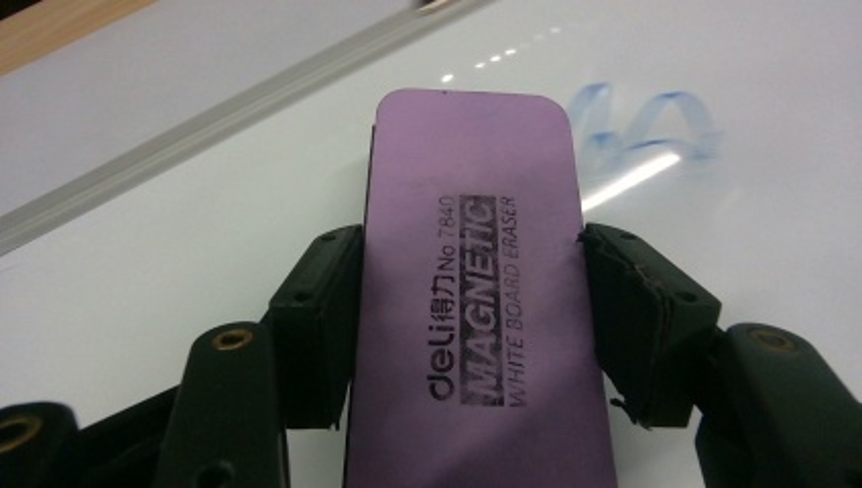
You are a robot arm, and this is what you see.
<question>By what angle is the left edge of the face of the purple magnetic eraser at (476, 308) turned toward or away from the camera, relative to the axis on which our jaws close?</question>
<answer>toward by 3°</answer>
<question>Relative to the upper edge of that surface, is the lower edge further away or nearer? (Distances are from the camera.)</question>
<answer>nearer</answer>
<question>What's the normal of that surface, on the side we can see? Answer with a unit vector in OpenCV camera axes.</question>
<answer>[0.05, -0.39, -0.92]</answer>
